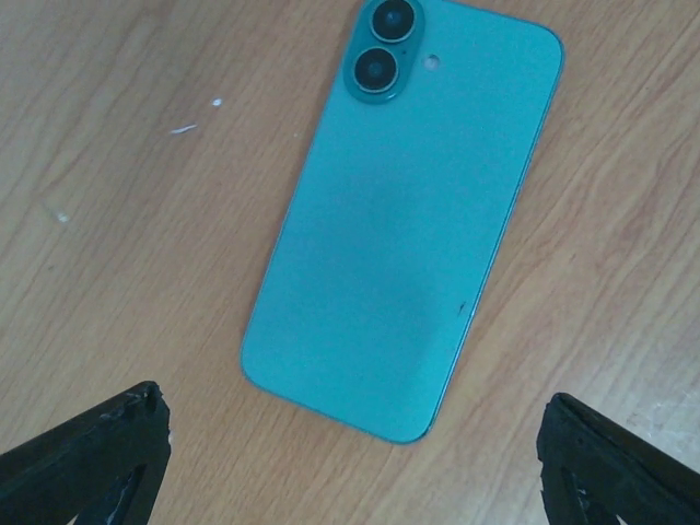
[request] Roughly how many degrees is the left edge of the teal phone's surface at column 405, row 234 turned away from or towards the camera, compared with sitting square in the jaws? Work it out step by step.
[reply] Normal (right, down, forward): (-0.14, -0.03, -0.99)
Line between the fingertips: (1.00, -0.01, -0.02)
Result: away from the camera by 7 degrees
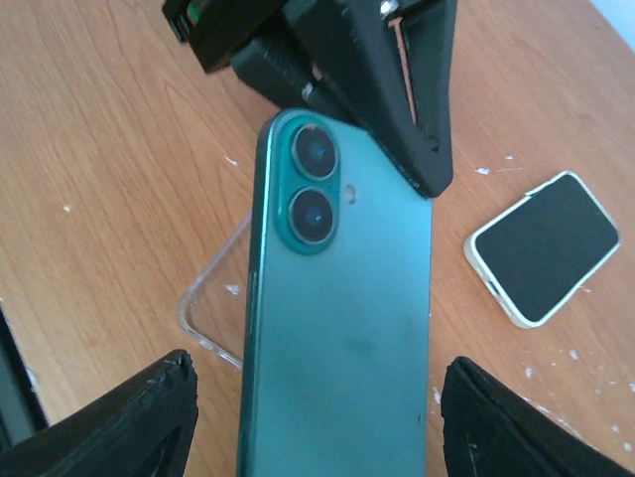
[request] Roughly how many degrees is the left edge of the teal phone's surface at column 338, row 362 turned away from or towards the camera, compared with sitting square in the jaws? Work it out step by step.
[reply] Normal (right, down, forward): (0.55, -0.11, -0.83)
Line between the fingertips: (1.00, -0.01, -0.02)
Result: towards the camera by 35 degrees
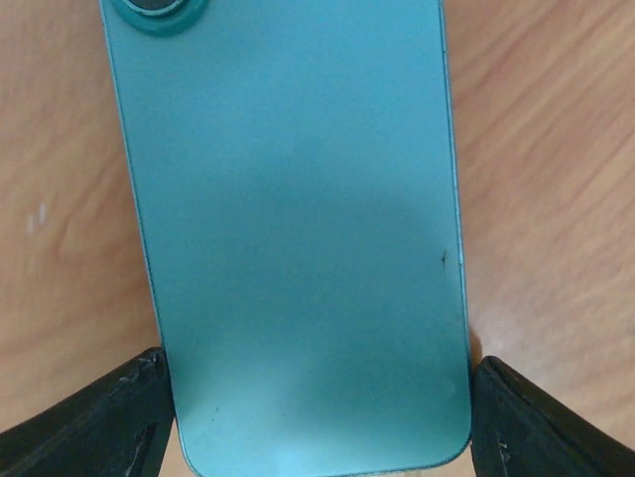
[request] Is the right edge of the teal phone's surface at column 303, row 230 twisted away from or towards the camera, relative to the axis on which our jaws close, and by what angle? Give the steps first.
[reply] Normal (right, down, forward): (-0.01, 0.15, -0.99)
Line between the fingertips: (1.00, -0.01, -0.02)
Result: away from the camera by 1 degree
